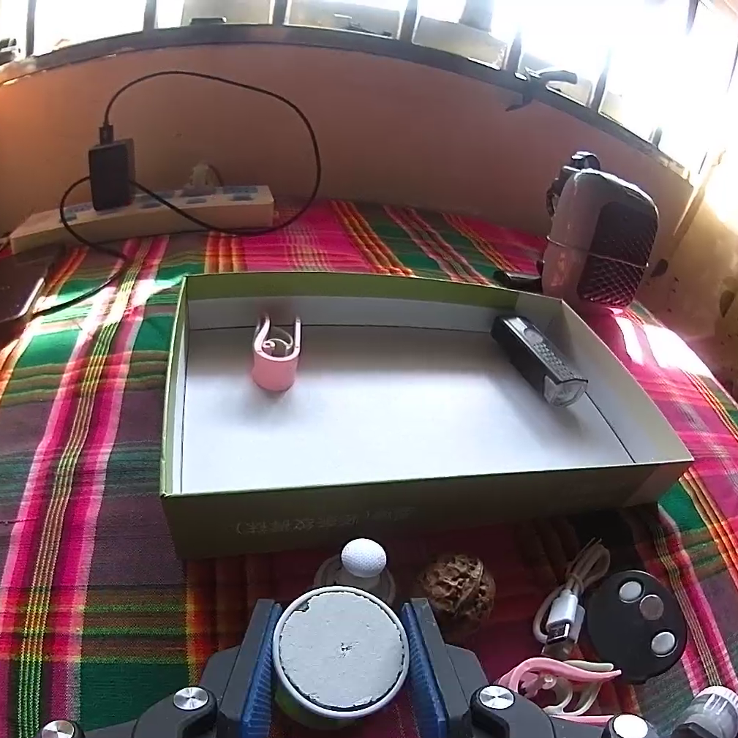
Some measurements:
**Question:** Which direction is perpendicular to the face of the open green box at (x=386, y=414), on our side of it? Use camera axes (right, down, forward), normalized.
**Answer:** [0.18, -0.79, -0.59]

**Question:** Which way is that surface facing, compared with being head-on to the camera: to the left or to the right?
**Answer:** To the right.

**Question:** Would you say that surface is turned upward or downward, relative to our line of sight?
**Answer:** Upward.

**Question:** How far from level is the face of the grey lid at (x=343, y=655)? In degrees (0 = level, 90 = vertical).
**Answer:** 3 degrees.

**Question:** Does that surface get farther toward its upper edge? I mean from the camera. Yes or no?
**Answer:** Yes.

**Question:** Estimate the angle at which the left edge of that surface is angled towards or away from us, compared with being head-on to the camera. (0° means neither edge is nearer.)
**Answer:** Towards us by 7 degrees.

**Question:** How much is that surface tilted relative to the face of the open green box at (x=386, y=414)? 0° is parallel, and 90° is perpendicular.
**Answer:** 2 degrees.

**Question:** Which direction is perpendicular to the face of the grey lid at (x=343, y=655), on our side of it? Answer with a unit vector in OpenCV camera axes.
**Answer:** [0.16, -0.78, -0.61]

